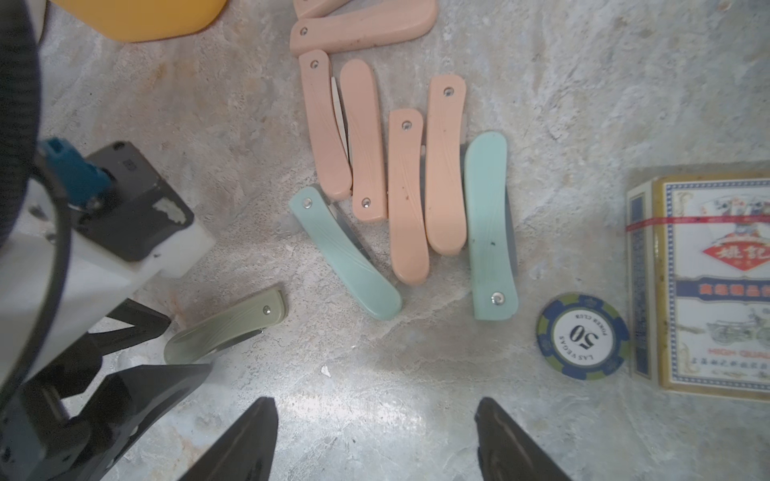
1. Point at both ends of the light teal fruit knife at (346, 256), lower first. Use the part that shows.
(391, 319) and (298, 191)
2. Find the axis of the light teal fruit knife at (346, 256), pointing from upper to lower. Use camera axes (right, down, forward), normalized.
(0.62, 0.73, -0.28)
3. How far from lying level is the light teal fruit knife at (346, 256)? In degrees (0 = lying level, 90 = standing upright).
2°
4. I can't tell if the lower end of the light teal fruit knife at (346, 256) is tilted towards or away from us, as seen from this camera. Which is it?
towards us
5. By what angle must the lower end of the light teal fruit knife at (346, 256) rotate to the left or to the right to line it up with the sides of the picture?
turn it to the left by 36°
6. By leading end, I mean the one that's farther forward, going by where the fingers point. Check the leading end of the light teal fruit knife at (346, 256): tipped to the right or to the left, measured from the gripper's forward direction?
to the left
